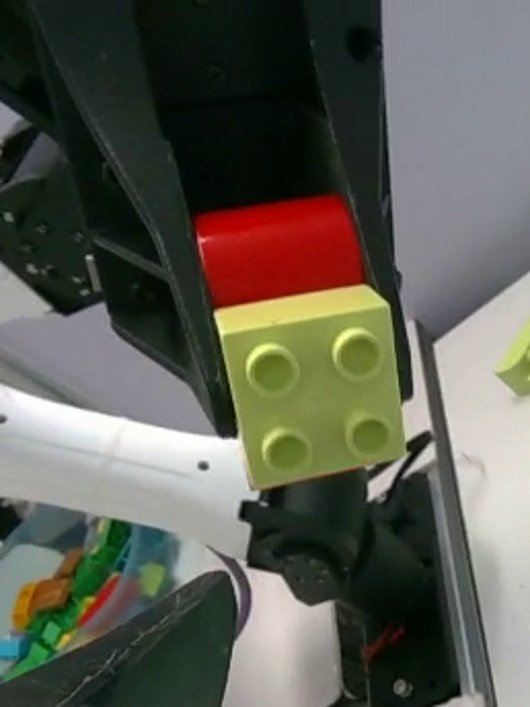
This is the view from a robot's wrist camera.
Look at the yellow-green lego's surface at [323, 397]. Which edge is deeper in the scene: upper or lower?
the lower edge
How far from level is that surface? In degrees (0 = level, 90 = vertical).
80 deg
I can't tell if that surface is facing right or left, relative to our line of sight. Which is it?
right
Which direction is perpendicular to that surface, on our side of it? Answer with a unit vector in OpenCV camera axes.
[0.09, 0.20, -0.98]
